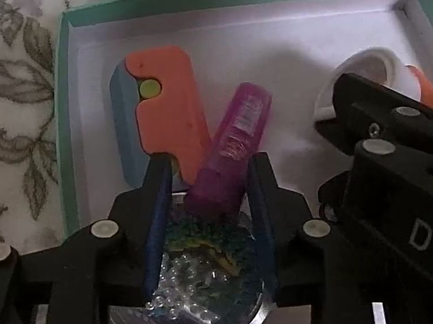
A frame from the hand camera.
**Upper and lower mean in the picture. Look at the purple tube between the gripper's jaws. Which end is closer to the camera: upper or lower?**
Lower

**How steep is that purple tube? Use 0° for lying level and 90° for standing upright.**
21°

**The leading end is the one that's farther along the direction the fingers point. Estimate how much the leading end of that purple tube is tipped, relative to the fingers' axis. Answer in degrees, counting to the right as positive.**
22

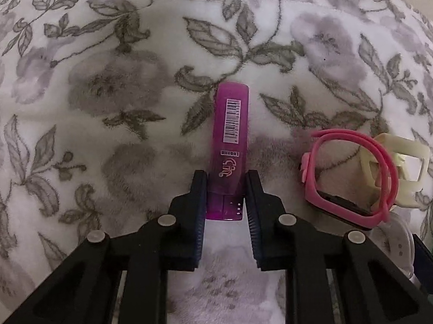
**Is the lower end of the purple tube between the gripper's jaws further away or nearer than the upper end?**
Nearer

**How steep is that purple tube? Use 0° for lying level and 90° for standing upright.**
1°

